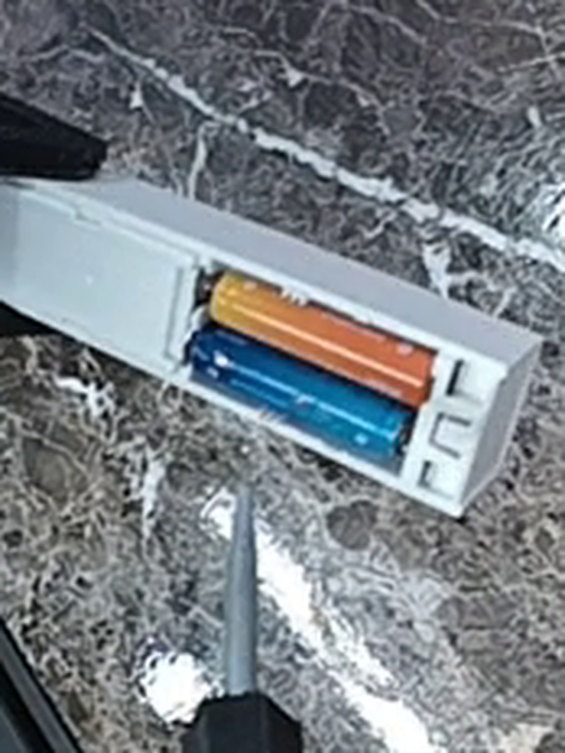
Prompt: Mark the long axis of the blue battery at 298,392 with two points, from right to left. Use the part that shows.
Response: 406,441 and 190,343

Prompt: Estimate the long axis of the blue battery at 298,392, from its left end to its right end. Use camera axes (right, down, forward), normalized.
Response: (0.84, 0.38, -0.38)

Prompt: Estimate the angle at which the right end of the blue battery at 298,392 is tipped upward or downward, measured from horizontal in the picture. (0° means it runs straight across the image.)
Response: Downward by 24°.

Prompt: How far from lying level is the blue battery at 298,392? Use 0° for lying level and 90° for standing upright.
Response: 11°.

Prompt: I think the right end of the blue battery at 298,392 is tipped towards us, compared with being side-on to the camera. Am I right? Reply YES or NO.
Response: YES

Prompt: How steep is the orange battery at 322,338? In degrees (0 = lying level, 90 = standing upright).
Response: 11°.

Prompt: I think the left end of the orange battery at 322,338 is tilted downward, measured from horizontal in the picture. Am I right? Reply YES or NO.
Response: NO

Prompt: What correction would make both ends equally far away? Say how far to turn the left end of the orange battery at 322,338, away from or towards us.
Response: Turn it towards us by 21°.

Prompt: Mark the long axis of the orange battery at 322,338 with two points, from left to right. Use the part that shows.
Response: 212,292 and 432,385

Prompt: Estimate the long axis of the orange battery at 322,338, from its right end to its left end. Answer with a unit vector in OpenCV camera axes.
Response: (-0.85, -0.38, 0.37)

